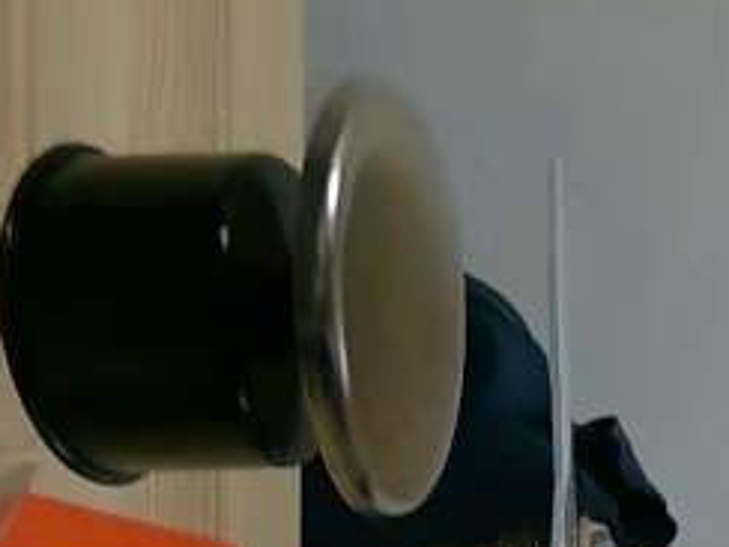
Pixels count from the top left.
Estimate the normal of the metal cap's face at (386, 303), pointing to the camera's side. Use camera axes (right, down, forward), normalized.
[0.93, -0.04, -0.35]
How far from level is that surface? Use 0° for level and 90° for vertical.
4 deg.
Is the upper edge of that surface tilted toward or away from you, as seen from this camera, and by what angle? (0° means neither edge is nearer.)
Away from me by 6 deg.
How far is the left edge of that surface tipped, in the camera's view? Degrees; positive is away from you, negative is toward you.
-70
